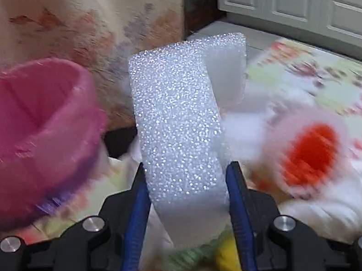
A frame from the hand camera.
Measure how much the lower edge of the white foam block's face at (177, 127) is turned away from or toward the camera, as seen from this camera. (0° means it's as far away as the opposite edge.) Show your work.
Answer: Normal (right, down, forward): x=-0.10, y=-0.51, z=-0.86
Result: 32 degrees toward
